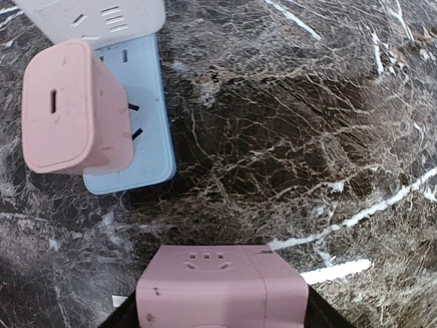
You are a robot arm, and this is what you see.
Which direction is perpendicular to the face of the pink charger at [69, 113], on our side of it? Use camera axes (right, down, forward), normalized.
x=0.07, y=-0.04, z=-1.00
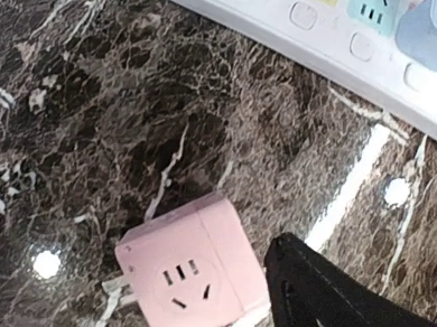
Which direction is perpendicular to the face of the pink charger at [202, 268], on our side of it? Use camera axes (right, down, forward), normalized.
x=0.11, y=-0.01, z=-0.99
